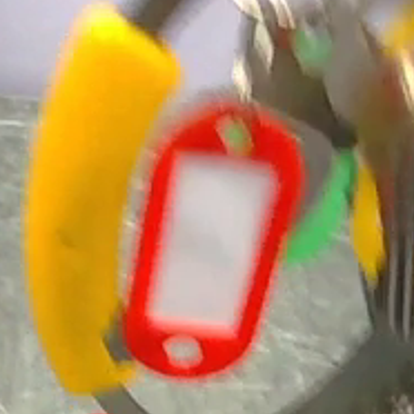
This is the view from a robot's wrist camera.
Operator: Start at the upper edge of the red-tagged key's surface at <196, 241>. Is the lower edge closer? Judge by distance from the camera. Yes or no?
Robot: no
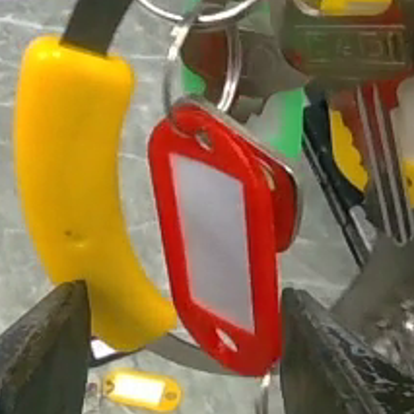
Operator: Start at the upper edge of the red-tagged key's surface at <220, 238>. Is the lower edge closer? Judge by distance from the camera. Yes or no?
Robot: no
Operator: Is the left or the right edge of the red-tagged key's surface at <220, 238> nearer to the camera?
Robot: the right edge
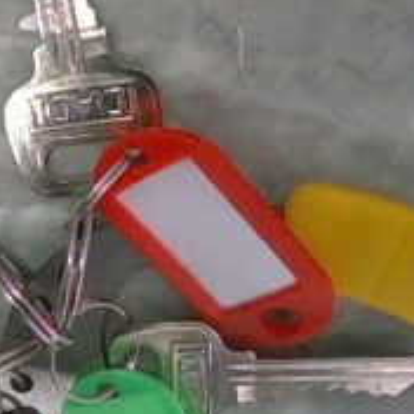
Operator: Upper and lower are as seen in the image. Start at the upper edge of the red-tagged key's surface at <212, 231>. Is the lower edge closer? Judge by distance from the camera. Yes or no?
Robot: no
